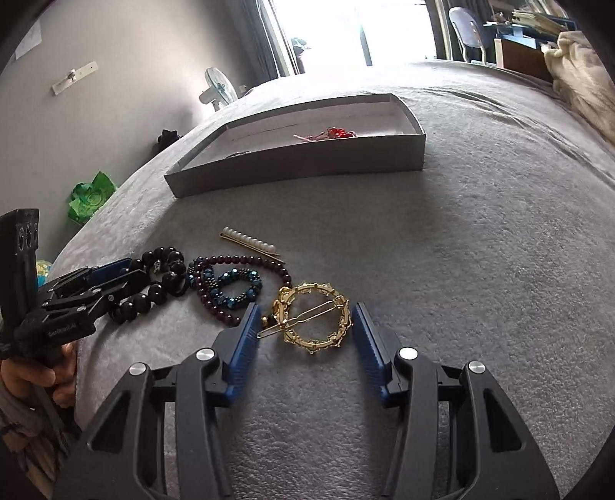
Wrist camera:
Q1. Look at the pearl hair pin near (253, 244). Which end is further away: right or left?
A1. the left end

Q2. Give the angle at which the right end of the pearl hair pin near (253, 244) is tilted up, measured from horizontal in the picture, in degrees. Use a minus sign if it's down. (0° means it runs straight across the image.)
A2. -23

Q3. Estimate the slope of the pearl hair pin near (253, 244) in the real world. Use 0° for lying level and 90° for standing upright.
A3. 3°

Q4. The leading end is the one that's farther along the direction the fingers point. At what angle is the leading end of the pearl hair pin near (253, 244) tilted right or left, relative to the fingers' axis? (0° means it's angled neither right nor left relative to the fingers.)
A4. left by 56°

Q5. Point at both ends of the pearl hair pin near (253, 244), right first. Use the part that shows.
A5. (286, 258) and (221, 230)

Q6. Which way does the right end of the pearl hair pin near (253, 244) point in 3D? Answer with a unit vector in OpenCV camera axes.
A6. [0.82, 0.31, -0.47]

